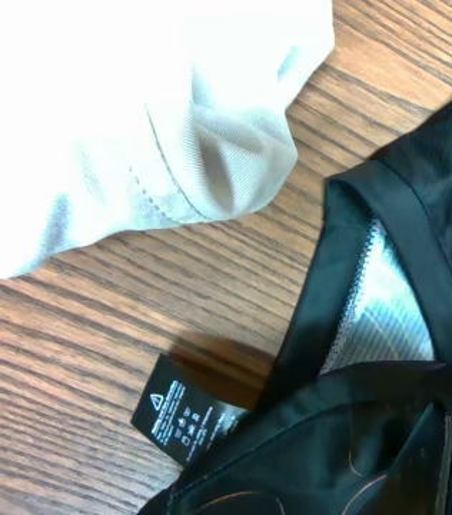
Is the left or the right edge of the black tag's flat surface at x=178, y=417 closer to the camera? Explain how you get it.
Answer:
Normal (right, down, forward): [-0.62, -0.06, -0.78]
Result: Right
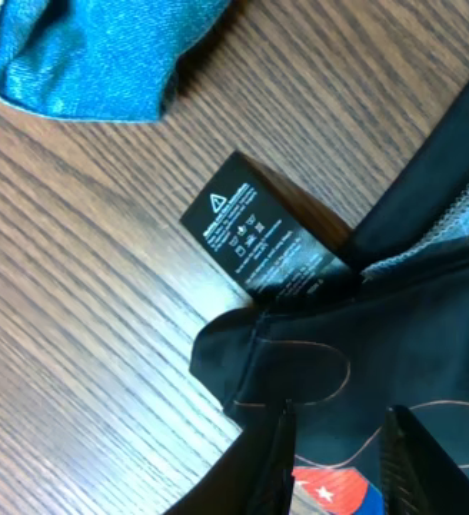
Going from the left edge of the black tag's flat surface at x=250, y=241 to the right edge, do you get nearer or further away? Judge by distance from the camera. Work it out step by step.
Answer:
Normal (right, down, forward): [-0.48, 0.27, -0.83]
Result: Nearer
